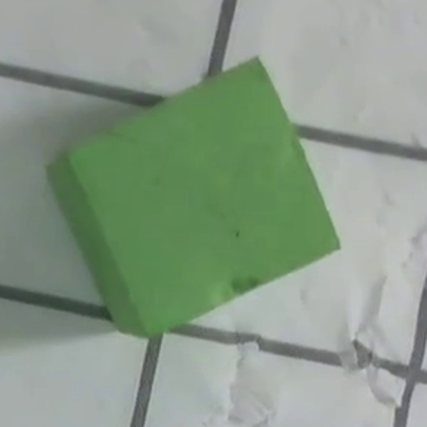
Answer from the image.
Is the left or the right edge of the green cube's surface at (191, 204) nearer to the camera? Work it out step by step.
Normal (right, down, forward): (0.22, -0.08, -0.97)
Result: left
